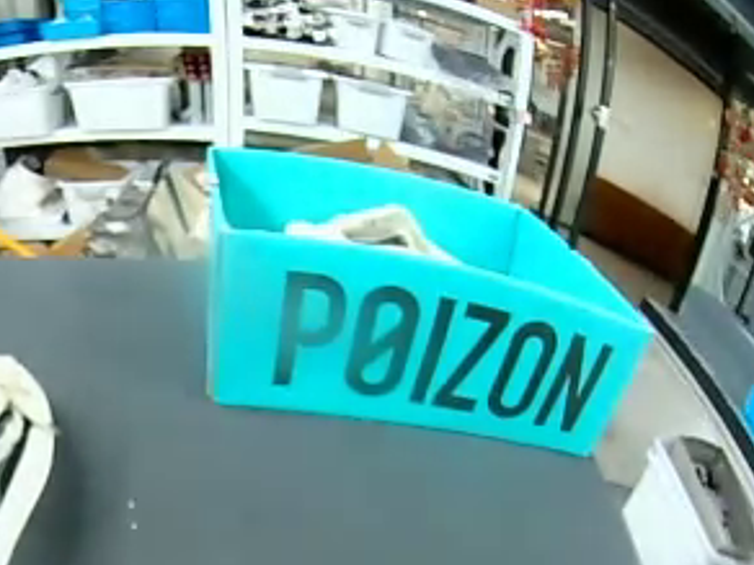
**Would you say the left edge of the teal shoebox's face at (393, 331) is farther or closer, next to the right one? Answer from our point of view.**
Closer

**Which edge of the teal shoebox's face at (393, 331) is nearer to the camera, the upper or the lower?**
Upper

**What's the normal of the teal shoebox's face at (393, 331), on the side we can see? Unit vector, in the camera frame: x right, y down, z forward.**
(0.21, 0.42, -0.88)

